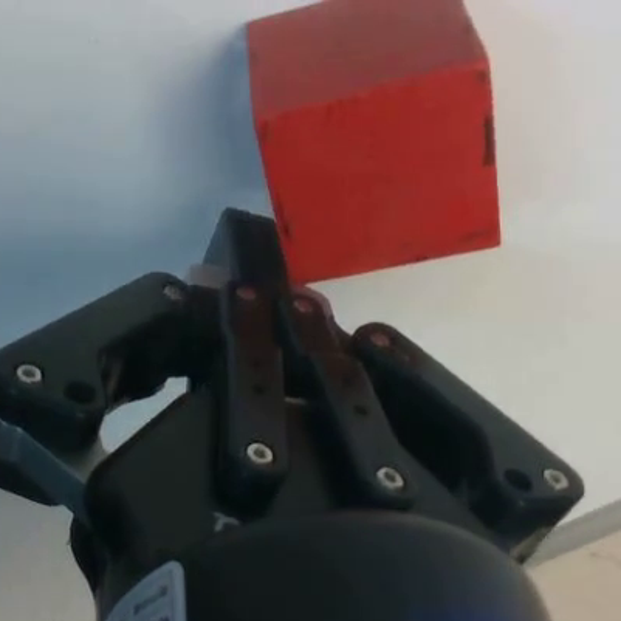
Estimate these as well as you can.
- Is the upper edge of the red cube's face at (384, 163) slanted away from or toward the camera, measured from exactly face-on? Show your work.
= Normal (right, down, forward): x=-0.02, y=0.63, z=-0.78
Result: toward
